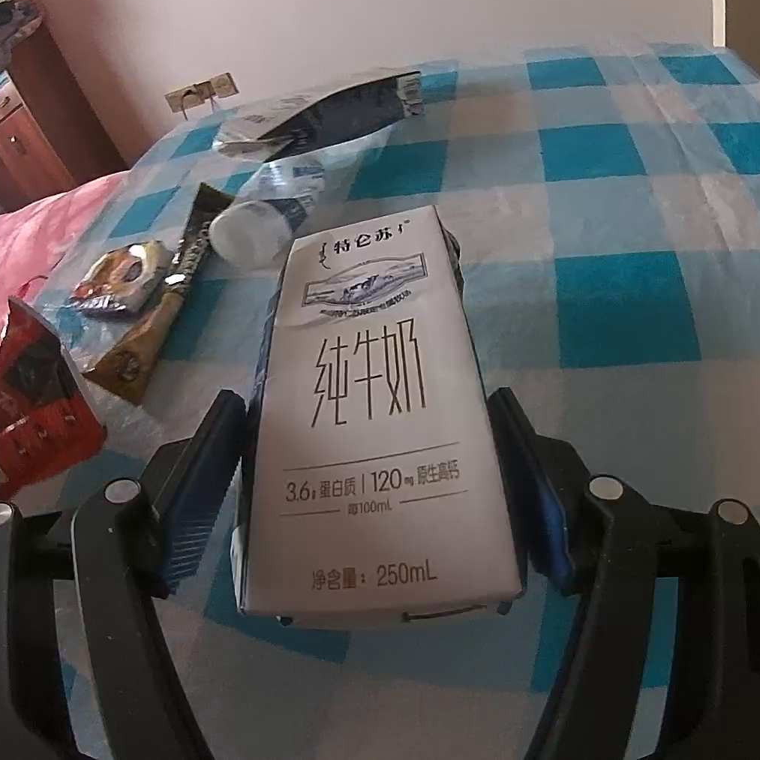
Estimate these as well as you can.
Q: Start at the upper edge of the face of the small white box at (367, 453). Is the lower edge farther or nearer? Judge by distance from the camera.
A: nearer
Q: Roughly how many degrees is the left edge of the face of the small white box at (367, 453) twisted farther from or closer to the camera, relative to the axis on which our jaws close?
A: farther by 14°
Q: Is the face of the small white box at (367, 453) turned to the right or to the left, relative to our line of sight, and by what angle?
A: left by 16°
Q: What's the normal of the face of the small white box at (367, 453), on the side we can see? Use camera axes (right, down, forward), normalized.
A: [-0.23, -0.57, -0.79]
